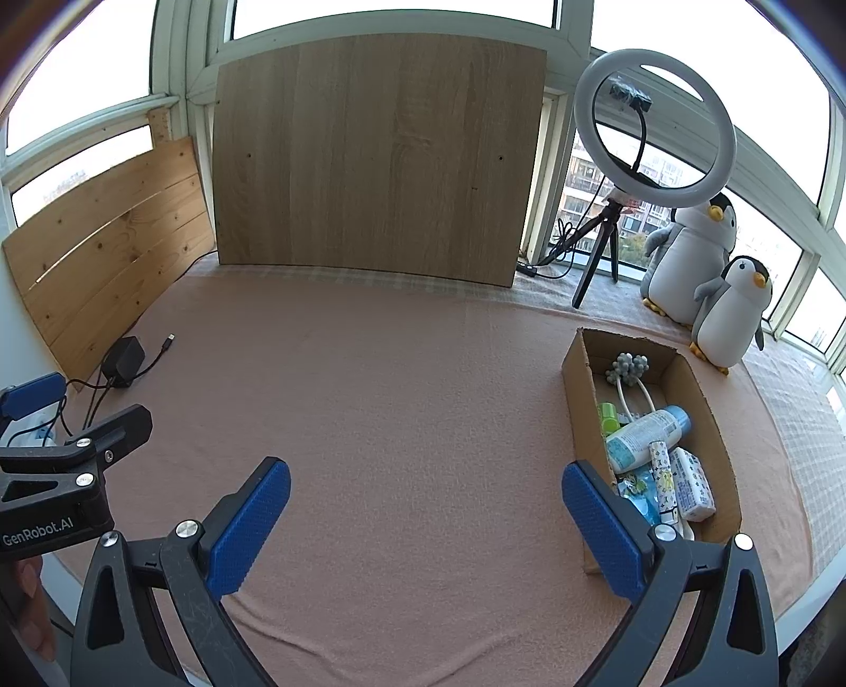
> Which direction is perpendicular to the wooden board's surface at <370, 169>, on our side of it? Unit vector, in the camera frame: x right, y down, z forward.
(-0.11, 0.50, -0.86)
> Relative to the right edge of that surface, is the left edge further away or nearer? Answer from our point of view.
Further away
